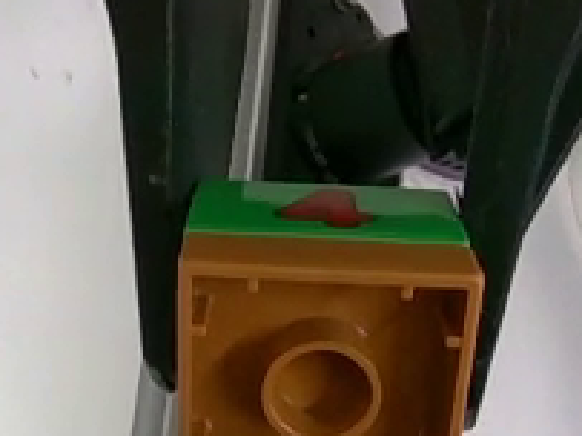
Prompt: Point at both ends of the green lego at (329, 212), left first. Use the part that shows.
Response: (191, 203) and (468, 221)

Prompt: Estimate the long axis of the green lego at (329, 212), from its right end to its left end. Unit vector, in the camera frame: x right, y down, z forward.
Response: x=-1.00, y=-0.06, z=-0.01

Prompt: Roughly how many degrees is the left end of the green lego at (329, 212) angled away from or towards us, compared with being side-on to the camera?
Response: towards by 3 degrees

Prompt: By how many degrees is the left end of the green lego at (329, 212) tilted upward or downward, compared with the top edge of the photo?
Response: up by 4 degrees

